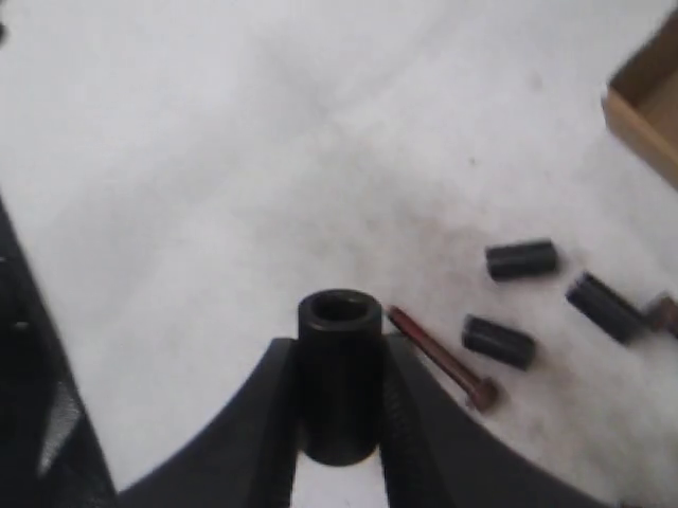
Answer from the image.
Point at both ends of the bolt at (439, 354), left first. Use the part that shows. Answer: (388, 309) and (493, 404)
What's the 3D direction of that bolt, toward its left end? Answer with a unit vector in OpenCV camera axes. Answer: [-0.64, -0.57, 0.51]
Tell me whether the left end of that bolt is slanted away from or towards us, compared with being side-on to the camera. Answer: Away from us
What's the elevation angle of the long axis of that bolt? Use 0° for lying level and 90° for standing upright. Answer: 5 deg
